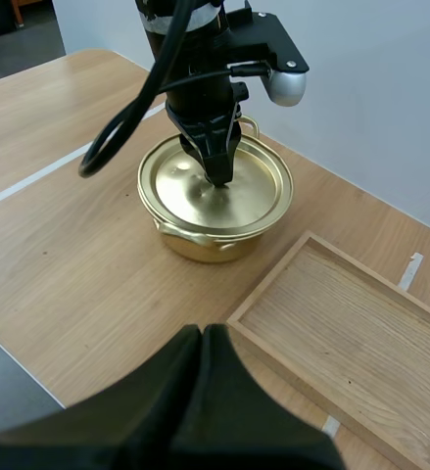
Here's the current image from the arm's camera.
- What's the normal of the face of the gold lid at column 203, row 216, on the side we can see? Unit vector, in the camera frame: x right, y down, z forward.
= (0.07, -0.62, -0.78)
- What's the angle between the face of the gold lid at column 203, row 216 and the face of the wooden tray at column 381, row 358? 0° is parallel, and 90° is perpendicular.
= 1°
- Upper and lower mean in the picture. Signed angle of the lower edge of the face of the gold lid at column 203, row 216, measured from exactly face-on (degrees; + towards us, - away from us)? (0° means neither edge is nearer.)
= 41
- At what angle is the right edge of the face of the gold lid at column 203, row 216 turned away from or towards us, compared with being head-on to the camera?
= 4° away
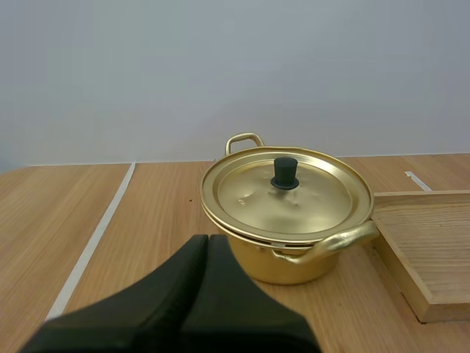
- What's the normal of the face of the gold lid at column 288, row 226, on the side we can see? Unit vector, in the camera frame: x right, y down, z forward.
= (-0.01, -0.85, -0.52)
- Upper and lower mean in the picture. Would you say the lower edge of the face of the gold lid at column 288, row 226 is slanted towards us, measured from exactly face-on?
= Yes
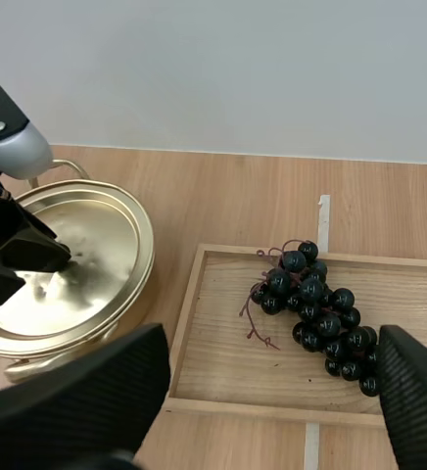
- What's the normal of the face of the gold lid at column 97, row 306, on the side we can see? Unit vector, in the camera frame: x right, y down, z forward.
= (-0.22, -0.51, -0.83)
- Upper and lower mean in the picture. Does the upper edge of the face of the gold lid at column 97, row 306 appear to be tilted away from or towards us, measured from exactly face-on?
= Away
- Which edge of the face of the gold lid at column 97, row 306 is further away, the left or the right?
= Left
